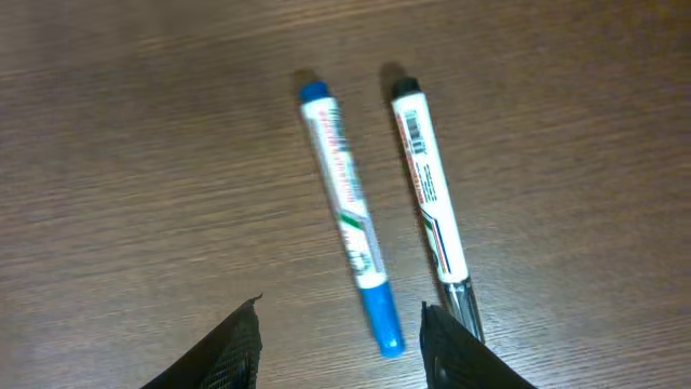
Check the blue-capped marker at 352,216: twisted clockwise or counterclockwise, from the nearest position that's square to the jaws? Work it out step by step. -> Ends: upper 312,83; lower 393,356
Axis, lower to upper (right, down, forward): x=-0.28, y=-0.95, z=-0.13
Fingers: x=0.00, y=-0.42, z=0.91
Result: Counterclockwise.
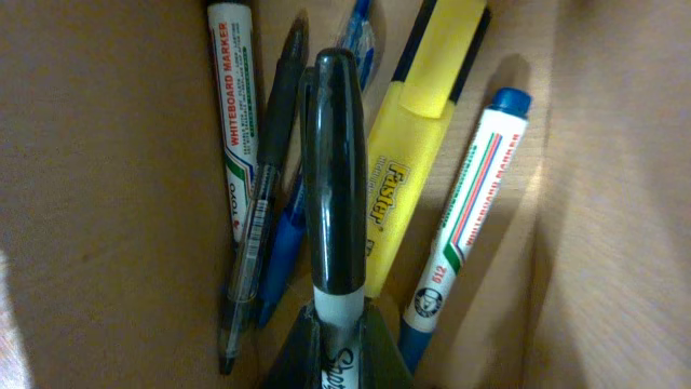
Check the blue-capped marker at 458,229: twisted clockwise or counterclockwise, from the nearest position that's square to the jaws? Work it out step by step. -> Ends: upper 517,90; lower 400,365
Axis, lower to upper (right, down, forward): x=0.32, y=-0.92, z=-0.22
Fingers: x=0.00, y=-0.42, z=0.91
Result: Clockwise.
